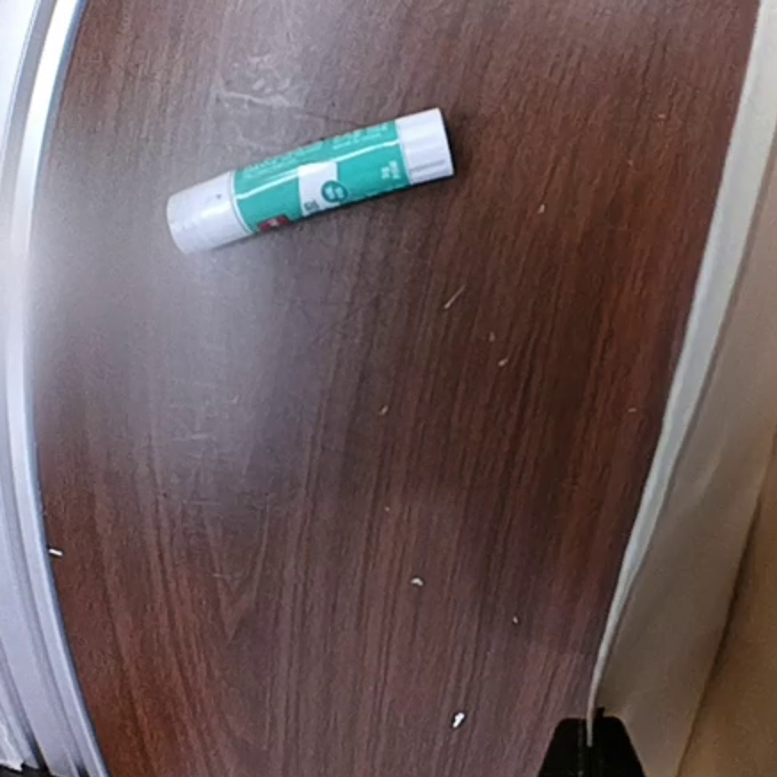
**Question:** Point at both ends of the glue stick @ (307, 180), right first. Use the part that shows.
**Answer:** (447, 141) and (171, 231)

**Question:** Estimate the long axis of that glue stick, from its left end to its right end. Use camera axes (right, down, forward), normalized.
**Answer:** (0.95, -0.28, -0.13)

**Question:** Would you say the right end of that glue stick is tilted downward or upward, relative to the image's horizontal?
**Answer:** up

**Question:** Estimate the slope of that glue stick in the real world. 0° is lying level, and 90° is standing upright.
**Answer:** 3 degrees

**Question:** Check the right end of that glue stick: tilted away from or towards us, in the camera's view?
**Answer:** towards

